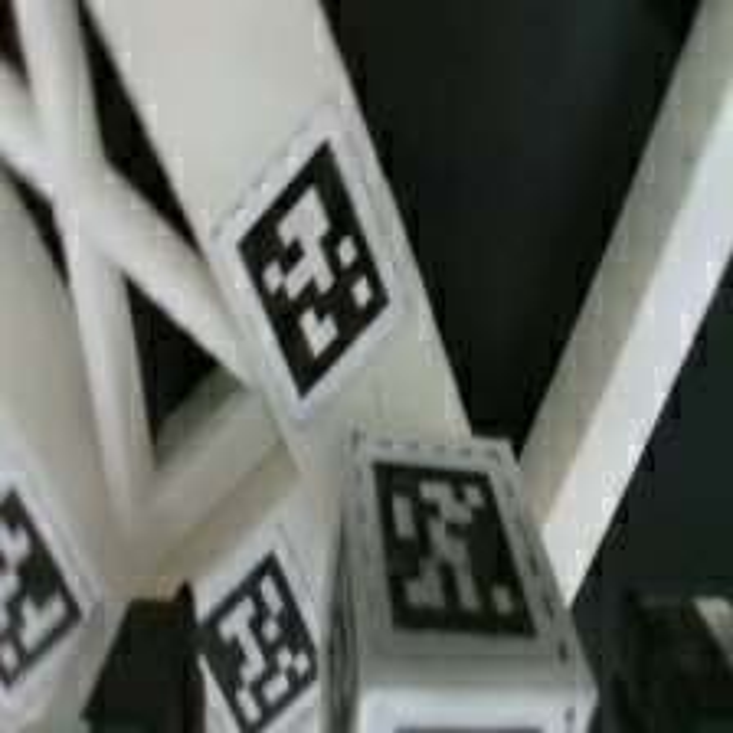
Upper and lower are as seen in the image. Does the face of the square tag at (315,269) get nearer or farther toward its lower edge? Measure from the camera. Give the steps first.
Normal (right, down, forward): (0.04, 0.32, -0.95)
Result: Farther

